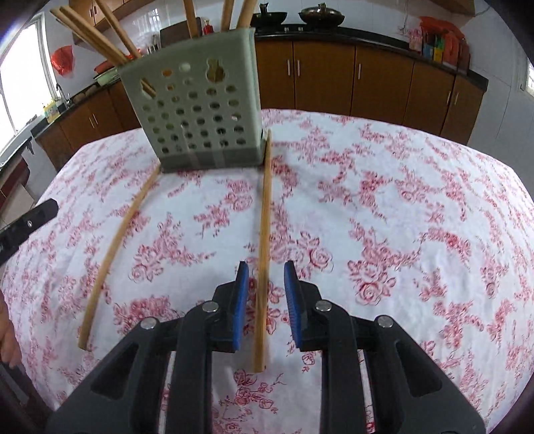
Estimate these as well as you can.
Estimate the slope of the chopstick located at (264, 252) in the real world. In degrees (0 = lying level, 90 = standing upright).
1°.
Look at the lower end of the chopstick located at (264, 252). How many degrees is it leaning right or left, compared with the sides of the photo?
Left by 3°.
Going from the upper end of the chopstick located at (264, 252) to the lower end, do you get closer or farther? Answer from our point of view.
Closer.
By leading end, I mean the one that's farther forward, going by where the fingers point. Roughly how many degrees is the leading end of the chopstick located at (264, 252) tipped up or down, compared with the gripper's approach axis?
Up by 38°.
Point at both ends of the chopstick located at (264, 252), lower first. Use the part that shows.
(258, 372) and (269, 130)
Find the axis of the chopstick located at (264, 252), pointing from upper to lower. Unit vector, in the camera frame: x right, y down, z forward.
[-0.03, 0.80, -0.61]
